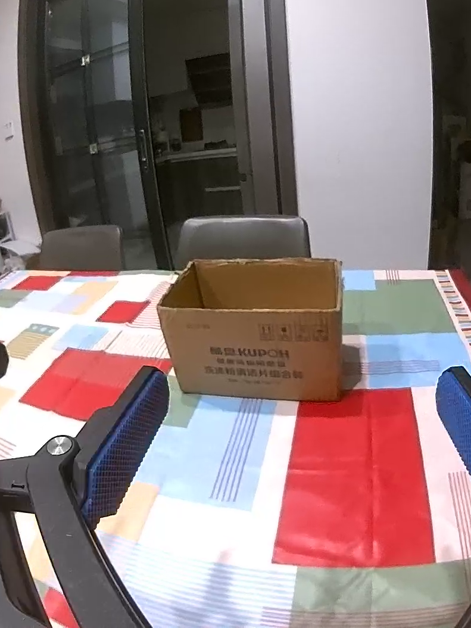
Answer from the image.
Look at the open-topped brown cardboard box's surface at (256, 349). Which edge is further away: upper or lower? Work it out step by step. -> Normal (right, down, forward): (-0.25, 0.55, -0.80)
Result: lower
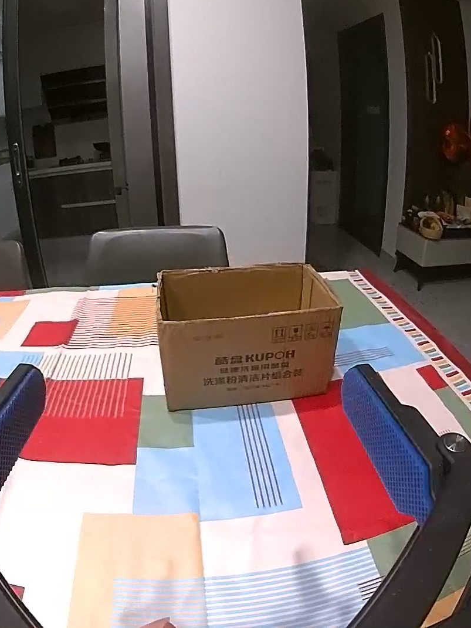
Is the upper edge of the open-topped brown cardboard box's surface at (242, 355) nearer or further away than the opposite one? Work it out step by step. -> Normal (right, down, forward): (0.15, 0.52, -0.84)
Result: nearer
